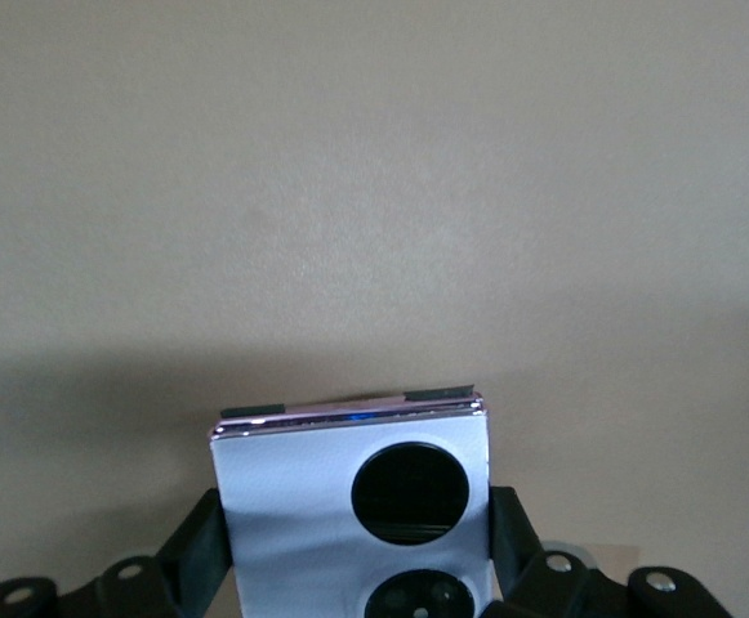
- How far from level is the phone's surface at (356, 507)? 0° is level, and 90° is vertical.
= 15°
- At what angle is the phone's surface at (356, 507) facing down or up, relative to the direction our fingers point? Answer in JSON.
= {"direction": "down", "degrees": 5}
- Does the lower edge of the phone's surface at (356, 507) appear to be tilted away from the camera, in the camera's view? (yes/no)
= yes
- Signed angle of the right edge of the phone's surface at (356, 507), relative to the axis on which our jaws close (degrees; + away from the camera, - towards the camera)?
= 2
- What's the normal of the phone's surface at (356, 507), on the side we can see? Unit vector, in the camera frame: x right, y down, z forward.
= x=-0.01, y=0.16, z=-0.99
